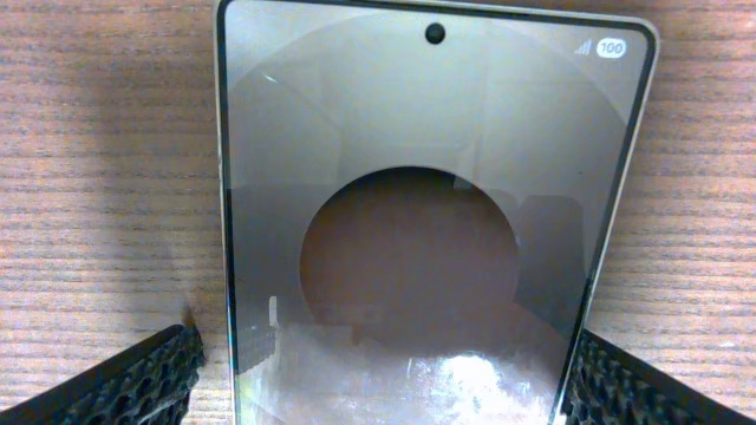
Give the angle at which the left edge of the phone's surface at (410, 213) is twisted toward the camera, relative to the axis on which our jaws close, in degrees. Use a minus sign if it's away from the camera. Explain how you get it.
Normal (right, down, forward): x=-0.02, y=0.27, z=-0.96
Line between the fingertips: x=1.00, y=0.01, z=-0.01
Result: 0
